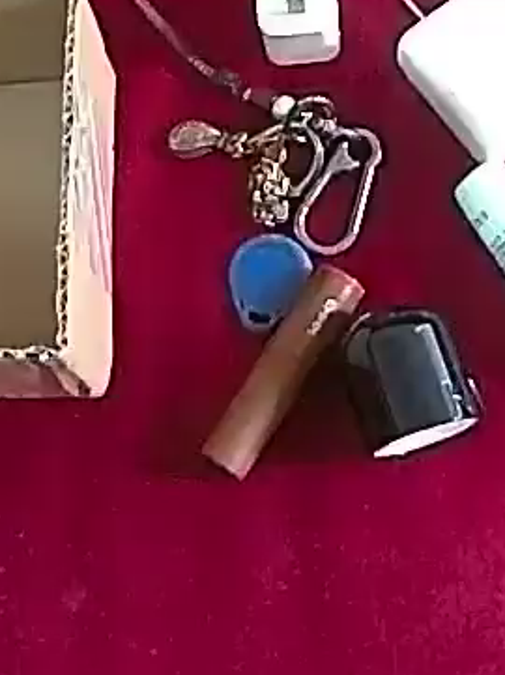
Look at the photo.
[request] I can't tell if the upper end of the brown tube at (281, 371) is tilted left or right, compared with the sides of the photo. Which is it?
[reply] Right.
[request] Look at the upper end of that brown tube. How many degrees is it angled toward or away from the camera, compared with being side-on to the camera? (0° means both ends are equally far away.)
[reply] 7° away from the camera.
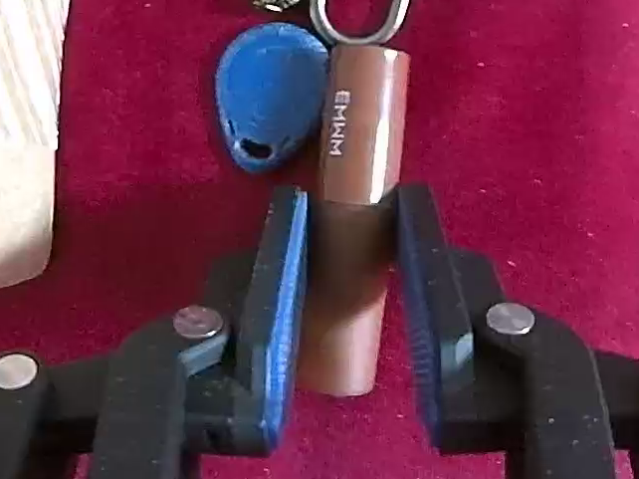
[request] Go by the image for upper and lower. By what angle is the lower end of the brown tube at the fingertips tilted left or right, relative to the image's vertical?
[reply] 7° left.
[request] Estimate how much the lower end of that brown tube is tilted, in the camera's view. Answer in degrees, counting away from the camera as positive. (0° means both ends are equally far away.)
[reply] 7
